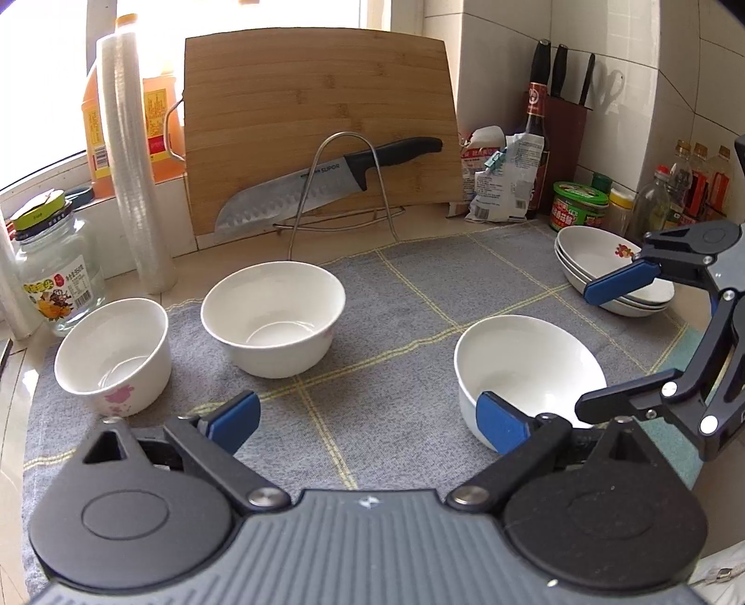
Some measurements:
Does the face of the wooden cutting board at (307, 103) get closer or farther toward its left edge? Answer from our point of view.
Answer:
closer
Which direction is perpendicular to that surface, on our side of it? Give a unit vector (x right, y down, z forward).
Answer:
x=0.38, y=0.22, z=-0.90
